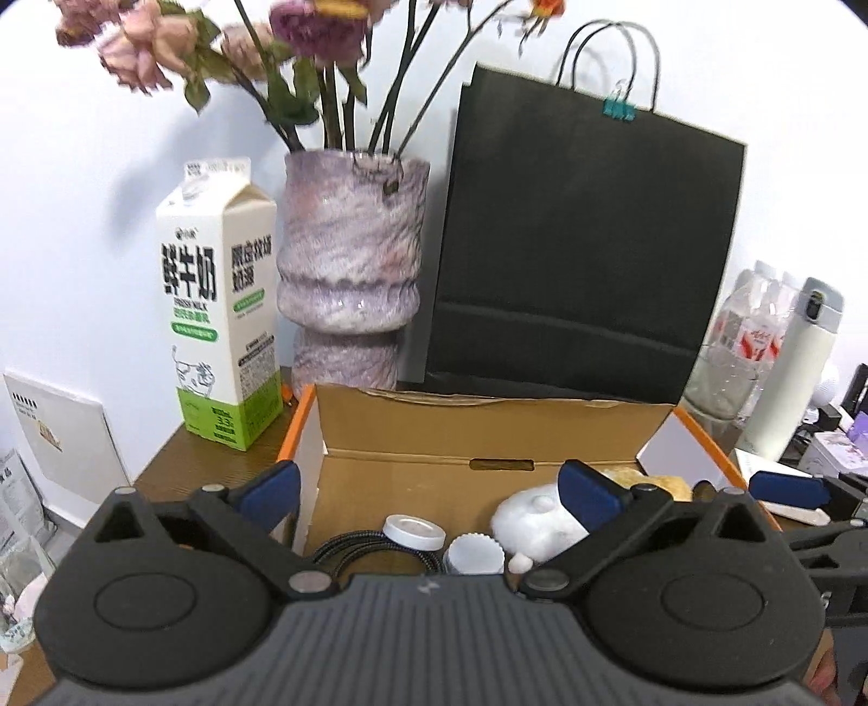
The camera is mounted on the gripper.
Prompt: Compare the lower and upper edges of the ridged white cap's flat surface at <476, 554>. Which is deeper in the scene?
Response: Upper

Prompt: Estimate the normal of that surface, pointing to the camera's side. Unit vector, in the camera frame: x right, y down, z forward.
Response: [0.03, -0.87, -0.49]

